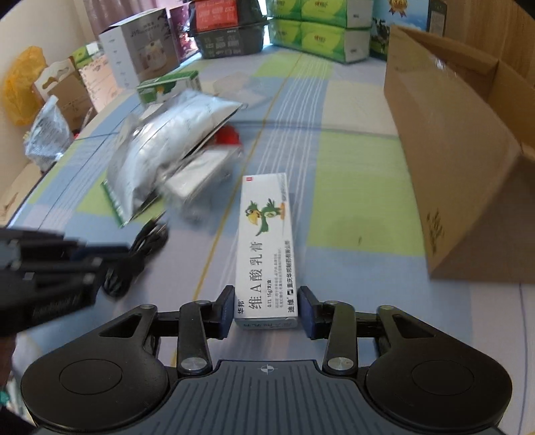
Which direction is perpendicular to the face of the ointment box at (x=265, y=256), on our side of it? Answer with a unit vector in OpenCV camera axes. [-0.12, -0.63, -0.77]
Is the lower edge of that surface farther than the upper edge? no
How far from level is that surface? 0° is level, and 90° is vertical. 2 degrees
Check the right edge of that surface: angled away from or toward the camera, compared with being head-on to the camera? toward the camera
